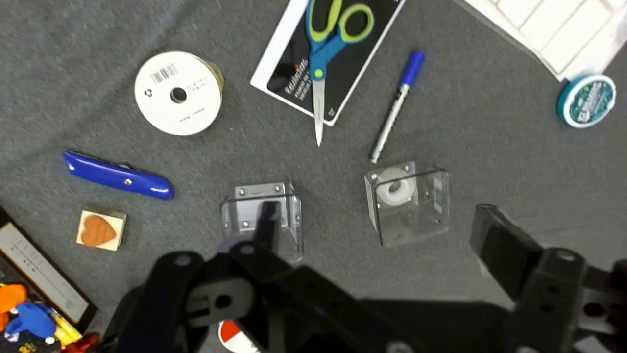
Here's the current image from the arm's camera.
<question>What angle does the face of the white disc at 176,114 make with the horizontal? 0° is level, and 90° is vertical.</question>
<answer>2°</answer>
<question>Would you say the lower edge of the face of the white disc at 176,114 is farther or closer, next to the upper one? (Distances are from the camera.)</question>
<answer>farther</answer>
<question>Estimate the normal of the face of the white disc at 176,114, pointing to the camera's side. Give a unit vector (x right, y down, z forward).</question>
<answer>x=0.13, y=0.41, z=-0.90</answer>
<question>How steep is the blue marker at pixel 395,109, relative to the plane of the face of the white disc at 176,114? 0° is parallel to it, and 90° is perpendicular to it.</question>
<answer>2°</answer>
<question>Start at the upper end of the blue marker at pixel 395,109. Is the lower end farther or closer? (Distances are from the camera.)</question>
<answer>farther</answer>
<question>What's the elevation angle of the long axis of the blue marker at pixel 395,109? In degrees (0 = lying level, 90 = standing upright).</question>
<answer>4°</answer>
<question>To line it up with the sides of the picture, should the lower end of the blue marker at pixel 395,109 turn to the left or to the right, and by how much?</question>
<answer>turn it 23° to the right</answer>
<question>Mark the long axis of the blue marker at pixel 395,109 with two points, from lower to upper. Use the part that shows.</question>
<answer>372,162 and 420,51</answer>
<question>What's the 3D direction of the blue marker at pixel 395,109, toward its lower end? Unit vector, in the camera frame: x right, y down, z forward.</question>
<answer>x=-0.31, y=0.87, z=0.39</answer>
